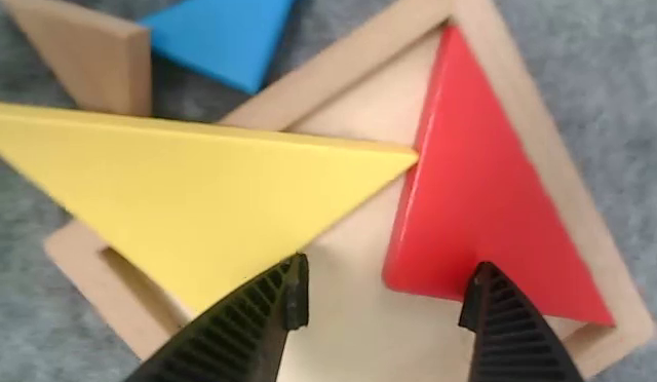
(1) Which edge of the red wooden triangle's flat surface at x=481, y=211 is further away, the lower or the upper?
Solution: lower
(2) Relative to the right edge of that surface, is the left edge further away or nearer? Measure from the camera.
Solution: nearer
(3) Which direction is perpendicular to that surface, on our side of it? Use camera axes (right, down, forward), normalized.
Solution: (0.16, 0.19, -0.97)
